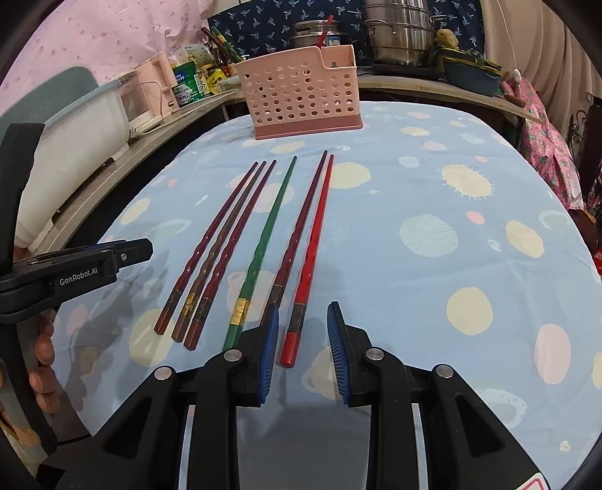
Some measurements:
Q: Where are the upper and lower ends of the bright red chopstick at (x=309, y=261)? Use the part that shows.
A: (x=332, y=154) and (x=286, y=367)
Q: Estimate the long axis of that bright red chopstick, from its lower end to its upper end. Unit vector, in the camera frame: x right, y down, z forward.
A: (0.19, -0.74, 0.64)
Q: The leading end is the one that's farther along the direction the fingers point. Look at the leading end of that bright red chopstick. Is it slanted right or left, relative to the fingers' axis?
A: Right
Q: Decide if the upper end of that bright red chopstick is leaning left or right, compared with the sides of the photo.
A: Right
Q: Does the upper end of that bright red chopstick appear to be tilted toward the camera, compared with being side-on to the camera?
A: No
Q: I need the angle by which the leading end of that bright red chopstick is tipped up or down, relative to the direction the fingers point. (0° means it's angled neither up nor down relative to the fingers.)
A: Up by 36 degrees
